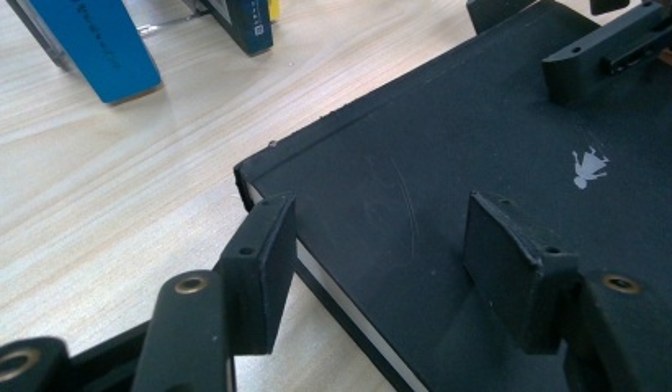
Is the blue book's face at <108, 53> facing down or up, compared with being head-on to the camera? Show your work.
Normal (right, down, forward): [0.54, 0.72, -0.43]
Result: Down.
